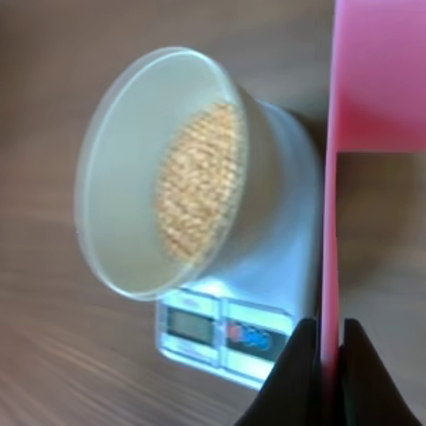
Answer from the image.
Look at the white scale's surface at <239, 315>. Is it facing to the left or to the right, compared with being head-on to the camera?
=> to the left
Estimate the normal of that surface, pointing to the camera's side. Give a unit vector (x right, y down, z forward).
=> (-0.73, -0.02, -0.68)
